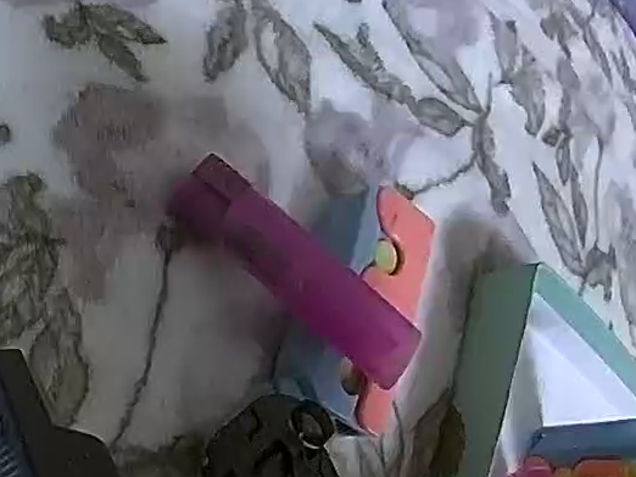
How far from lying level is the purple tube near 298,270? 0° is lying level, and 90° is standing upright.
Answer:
19 deg.
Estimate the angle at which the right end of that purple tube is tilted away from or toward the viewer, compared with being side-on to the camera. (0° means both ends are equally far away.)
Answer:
7 deg away.
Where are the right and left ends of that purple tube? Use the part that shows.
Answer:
405,371 and 185,173
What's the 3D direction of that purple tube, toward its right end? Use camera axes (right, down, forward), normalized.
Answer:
(0.77, 0.63, 0.11)
